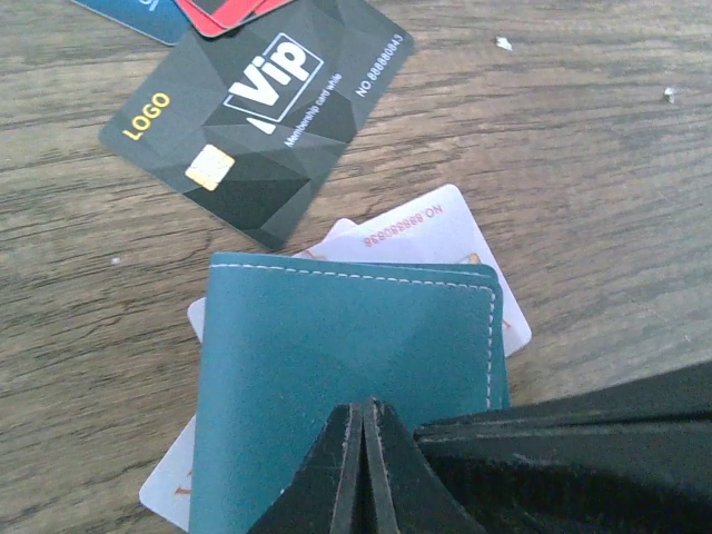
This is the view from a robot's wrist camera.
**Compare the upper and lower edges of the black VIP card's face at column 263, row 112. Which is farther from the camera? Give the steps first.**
Normal (right, down, forward): [0.27, -0.18, -0.95]
Result: The upper edge

